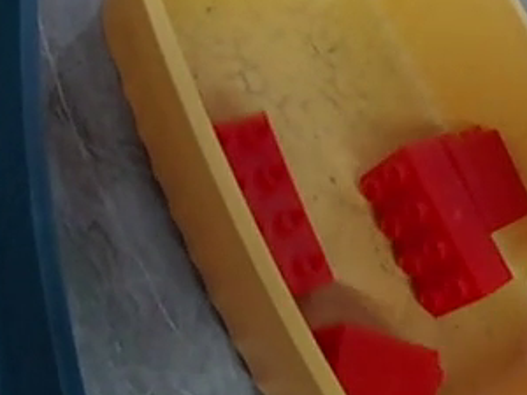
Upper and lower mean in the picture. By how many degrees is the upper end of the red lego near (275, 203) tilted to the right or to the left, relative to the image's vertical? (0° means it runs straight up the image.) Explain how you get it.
Ends: upper (236, 114); lower (316, 291)
Result: left by 24°

